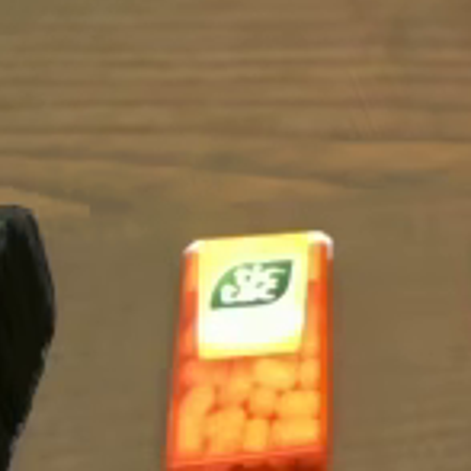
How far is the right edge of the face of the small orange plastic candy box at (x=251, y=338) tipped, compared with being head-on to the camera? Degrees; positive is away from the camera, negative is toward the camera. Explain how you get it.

Normal (right, down, forward): (-0.11, -0.59, -0.80)
Result: -7

